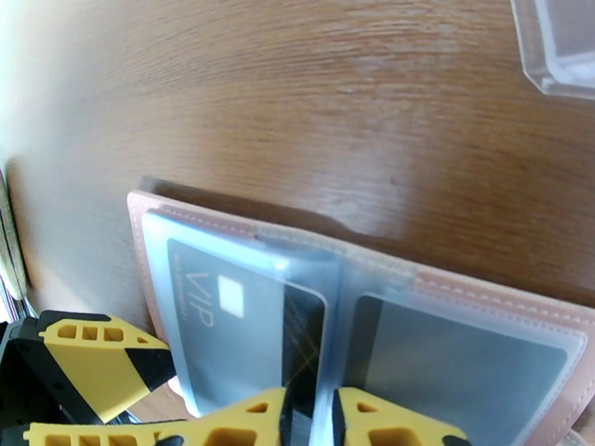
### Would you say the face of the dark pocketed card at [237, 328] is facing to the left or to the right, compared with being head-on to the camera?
left

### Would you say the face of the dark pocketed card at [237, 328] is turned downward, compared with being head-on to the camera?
yes

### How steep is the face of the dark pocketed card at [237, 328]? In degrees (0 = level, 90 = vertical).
3 degrees

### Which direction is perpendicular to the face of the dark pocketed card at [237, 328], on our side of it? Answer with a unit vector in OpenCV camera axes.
x=-0.54, y=0.27, z=-0.80

